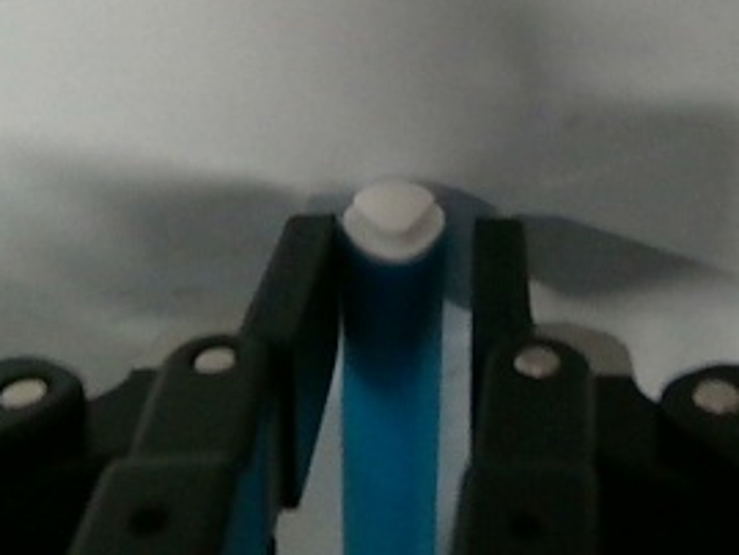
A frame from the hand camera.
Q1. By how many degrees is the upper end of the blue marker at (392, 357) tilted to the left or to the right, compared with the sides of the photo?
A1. 3° to the right.

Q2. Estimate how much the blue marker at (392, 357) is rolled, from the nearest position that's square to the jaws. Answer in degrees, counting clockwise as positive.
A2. 4

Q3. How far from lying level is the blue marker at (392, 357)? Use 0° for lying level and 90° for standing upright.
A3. 6°.

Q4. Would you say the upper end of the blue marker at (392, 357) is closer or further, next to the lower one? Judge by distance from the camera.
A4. Closer.

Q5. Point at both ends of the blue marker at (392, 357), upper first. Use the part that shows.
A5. (400, 182) and (383, 553)

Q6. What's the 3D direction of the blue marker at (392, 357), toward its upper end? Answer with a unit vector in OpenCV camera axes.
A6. [0.02, -0.84, -0.54]

